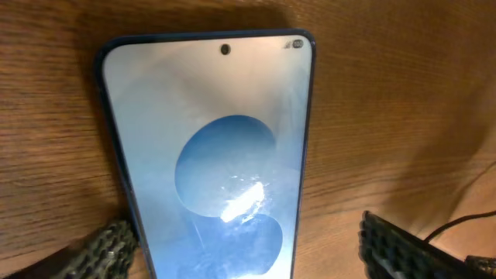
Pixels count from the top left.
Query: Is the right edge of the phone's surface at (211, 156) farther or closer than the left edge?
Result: farther
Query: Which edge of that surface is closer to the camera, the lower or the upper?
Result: the upper edge
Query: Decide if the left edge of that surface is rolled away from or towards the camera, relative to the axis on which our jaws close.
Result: towards the camera
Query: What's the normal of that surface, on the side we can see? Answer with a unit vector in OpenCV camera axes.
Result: x=0.41, y=0.37, z=-0.83
